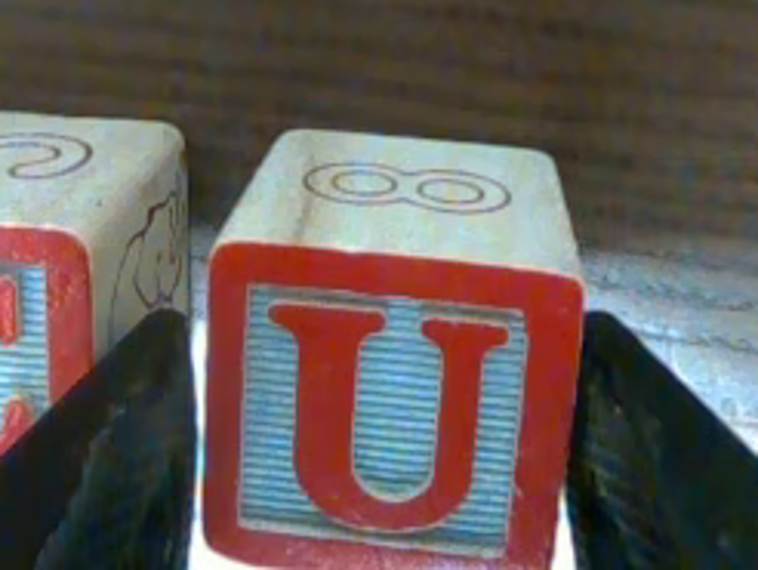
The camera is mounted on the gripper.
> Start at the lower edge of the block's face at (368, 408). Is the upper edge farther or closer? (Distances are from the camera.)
closer
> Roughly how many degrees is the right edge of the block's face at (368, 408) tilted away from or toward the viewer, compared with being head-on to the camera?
5° toward
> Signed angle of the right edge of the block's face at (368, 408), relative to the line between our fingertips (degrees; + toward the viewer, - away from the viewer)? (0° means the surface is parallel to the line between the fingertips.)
4
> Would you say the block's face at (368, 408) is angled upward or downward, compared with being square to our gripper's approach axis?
up
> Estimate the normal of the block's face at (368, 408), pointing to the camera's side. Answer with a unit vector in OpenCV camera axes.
[-0.06, 0.35, -0.93]
